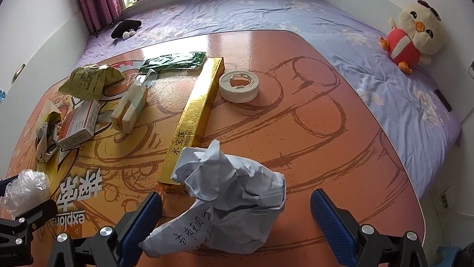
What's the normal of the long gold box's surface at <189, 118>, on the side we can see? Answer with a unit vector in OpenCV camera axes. (-0.02, -0.62, -0.78)
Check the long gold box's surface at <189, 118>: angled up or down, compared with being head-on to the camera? up
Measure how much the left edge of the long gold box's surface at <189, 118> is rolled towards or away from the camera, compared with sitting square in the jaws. 1 degree away
